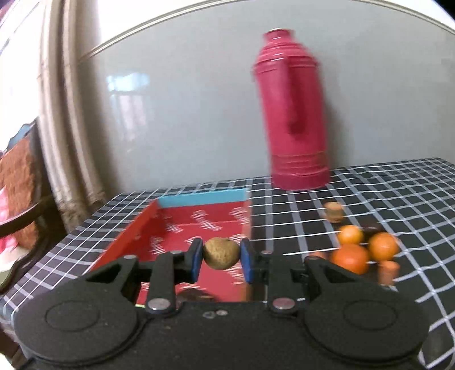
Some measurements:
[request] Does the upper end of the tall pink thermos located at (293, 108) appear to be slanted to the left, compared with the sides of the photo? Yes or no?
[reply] Yes
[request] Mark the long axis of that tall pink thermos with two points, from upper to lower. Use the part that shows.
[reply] (274, 29) and (302, 190)
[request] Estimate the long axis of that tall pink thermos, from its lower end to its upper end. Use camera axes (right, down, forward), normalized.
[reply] x=-0.20, y=-0.92, z=-0.34
